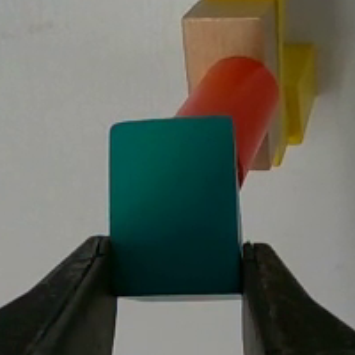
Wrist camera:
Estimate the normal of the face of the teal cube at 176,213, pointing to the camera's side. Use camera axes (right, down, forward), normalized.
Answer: (-0.15, -0.10, -0.98)
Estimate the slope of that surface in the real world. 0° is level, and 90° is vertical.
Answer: 35 degrees
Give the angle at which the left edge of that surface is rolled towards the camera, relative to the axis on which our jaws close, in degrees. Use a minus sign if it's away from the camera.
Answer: -6
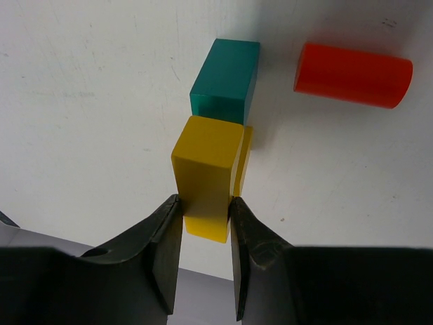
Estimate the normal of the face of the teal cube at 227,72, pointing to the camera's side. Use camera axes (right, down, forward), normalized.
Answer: (0.00, -0.62, -0.78)
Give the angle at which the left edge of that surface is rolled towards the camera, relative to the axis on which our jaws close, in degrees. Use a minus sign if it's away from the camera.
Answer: 1
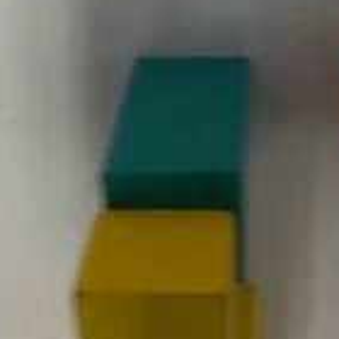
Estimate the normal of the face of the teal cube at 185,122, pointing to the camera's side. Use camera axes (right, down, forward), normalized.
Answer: (-0.03, -0.86, -0.50)
